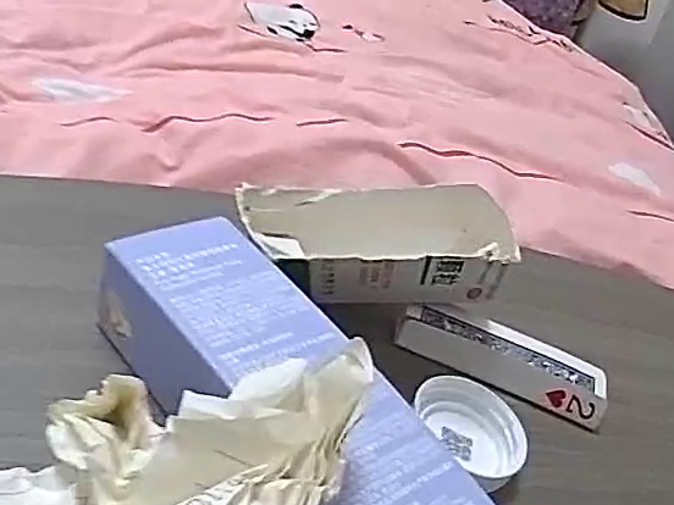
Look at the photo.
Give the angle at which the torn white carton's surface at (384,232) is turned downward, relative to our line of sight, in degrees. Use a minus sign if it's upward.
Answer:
-25
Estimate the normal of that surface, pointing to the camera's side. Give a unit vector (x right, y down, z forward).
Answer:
[-0.03, -0.40, -0.92]
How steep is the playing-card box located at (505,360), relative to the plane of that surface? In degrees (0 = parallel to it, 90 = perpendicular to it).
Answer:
14°
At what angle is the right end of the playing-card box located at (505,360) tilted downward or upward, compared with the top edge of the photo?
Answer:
down by 23°
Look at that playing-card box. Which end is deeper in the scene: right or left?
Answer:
right
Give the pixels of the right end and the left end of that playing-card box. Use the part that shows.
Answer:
(608,406) and (400,317)
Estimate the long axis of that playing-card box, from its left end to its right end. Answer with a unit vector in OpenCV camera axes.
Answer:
[0.94, 0.32, 0.10]
